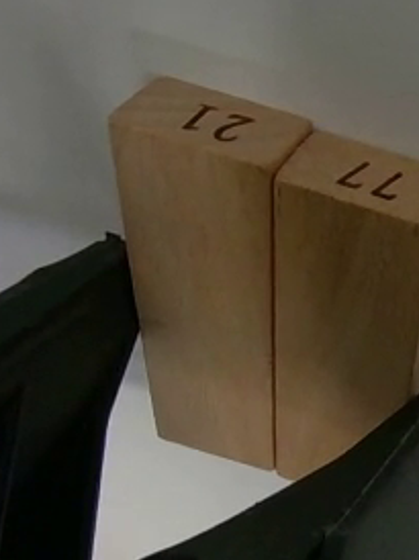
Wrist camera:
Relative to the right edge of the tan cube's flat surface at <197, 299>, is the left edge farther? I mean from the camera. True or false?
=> true
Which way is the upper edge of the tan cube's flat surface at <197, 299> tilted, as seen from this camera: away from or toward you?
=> toward
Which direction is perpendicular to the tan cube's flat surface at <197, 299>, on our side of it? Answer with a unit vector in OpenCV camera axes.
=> (-0.47, 0.60, -0.65)
